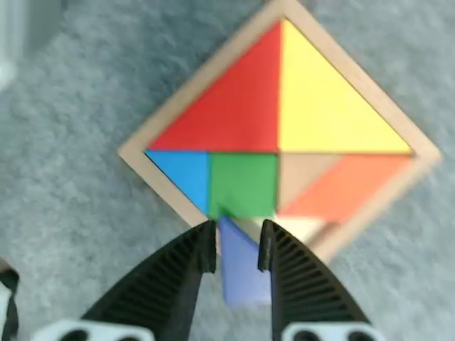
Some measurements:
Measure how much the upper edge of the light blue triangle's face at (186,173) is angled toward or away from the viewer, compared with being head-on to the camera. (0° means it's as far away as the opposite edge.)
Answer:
6° toward
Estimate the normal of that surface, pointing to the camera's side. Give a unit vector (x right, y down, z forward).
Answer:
(-0.05, 0.10, -0.99)
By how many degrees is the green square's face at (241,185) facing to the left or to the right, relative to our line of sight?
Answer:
0°
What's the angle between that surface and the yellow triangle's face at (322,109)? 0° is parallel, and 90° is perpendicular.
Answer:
3°
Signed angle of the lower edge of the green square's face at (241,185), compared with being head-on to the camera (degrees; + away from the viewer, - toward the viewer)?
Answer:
7
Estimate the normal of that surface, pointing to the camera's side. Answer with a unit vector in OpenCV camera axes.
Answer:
(-0.05, 0.07, -1.00)
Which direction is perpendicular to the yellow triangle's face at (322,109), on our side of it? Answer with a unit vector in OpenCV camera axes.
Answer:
(0.00, 0.05, -1.00)
